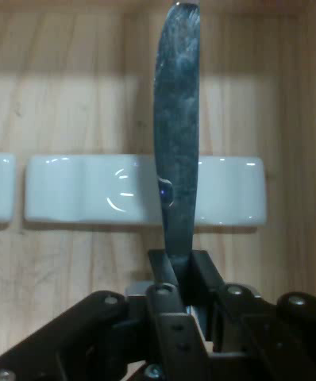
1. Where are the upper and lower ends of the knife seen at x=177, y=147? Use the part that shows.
x=177, y=2 and x=179, y=284
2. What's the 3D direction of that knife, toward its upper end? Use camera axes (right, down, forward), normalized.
(-0.01, -1.00, -0.04)
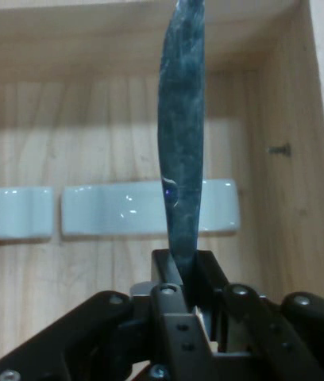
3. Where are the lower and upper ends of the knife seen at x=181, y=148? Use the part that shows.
x=182, y=289 and x=181, y=0
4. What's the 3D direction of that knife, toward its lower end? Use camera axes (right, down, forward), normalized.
(0.02, 0.97, 0.23)
